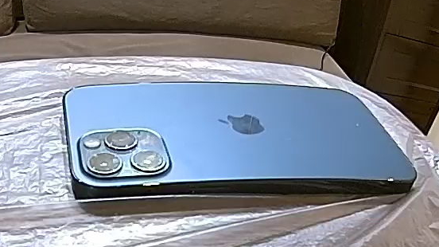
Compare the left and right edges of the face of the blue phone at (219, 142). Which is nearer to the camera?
The left edge.
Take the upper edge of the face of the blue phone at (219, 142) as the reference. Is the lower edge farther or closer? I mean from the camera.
Closer.
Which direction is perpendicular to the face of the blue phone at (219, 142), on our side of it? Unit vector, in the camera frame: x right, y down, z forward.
[0.16, -0.83, -0.53]
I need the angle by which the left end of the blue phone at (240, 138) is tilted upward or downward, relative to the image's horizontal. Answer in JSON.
{"direction": "up", "degrees": 3}
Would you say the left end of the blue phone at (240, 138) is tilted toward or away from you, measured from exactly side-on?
Toward.
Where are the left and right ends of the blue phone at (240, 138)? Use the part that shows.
(64, 138) and (415, 154)
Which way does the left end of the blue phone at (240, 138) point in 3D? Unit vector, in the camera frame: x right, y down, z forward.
[-0.97, -0.02, -0.26]
